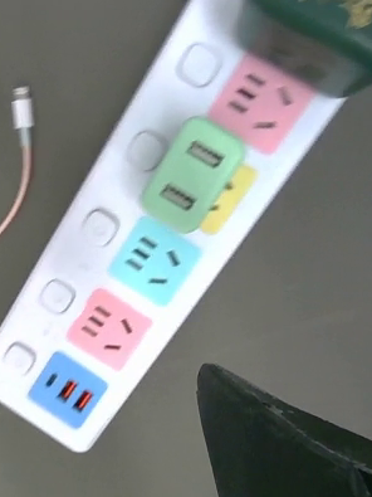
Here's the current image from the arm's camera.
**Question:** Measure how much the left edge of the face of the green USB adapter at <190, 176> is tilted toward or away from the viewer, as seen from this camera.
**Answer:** 2° away

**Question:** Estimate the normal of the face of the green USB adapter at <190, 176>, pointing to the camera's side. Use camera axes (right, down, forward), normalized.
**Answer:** [-0.04, 0.15, -0.99]

